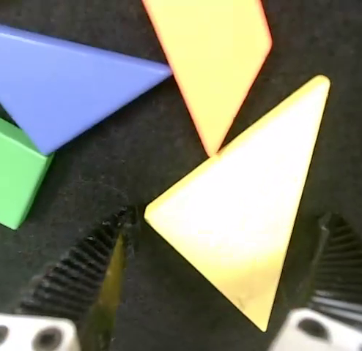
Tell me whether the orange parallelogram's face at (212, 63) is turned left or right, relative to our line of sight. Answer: Right
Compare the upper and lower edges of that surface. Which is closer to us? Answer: Upper
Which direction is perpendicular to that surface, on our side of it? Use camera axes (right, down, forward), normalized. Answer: [0.12, 0.45, -0.89]
